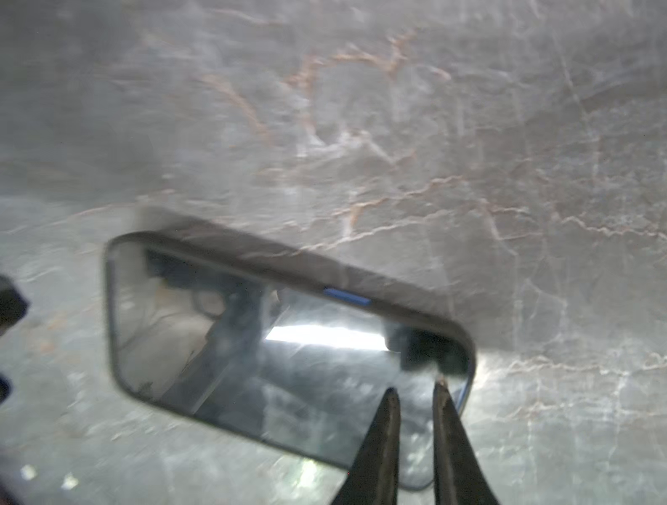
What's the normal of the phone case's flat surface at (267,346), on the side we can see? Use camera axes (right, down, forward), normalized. (-0.41, 0.23, -0.88)
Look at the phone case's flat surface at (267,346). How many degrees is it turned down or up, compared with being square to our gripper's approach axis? up by 15 degrees
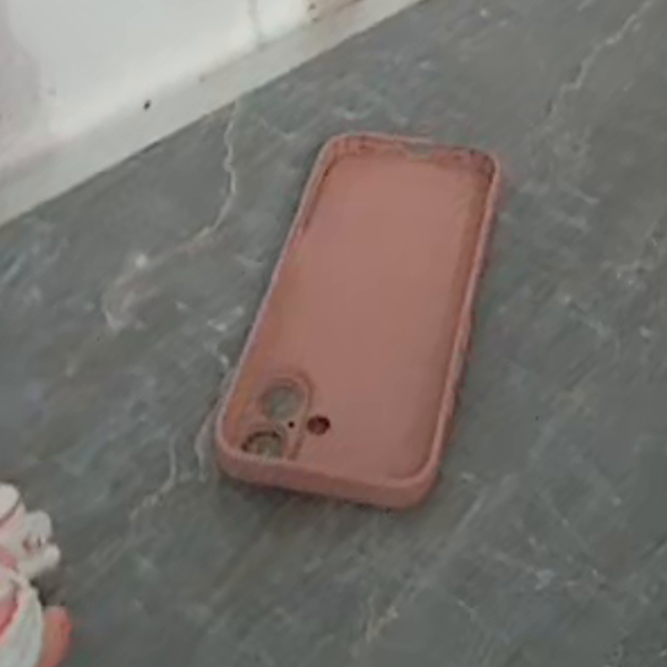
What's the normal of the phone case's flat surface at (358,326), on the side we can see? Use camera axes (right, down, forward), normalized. (-0.06, -0.68, -0.73)
